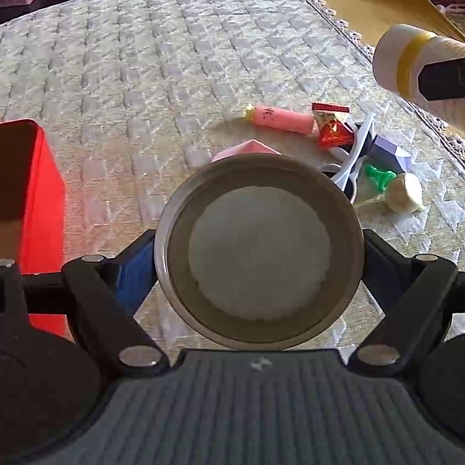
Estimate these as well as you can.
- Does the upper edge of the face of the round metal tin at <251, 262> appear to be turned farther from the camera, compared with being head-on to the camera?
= yes
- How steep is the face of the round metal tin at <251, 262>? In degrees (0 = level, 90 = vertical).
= 14 degrees
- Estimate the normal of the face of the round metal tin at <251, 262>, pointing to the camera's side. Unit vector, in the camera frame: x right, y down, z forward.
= x=-0.02, y=-0.36, z=-0.93
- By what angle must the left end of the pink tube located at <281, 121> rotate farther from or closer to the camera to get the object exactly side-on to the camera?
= turn it closer to the camera by 5 degrees
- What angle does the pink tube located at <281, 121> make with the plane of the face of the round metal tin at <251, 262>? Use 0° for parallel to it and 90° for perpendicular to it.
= 3 degrees
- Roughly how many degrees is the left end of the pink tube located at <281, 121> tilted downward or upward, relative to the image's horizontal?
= up by 10 degrees
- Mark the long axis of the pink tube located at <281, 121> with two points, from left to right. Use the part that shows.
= <244, 114> and <318, 127>
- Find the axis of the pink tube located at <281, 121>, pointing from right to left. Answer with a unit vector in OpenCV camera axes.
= x=-0.96, y=-0.21, z=0.16
